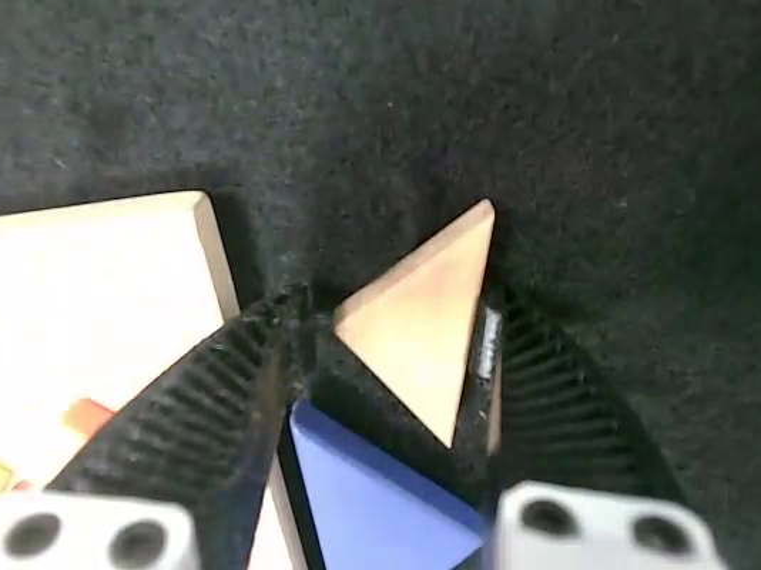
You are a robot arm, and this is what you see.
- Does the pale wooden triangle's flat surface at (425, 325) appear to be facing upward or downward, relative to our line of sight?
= down
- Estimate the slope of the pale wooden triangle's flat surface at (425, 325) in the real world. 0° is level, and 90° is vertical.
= 3°
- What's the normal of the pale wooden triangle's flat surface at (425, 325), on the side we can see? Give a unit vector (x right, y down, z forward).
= x=-0.01, y=0.52, z=-0.86
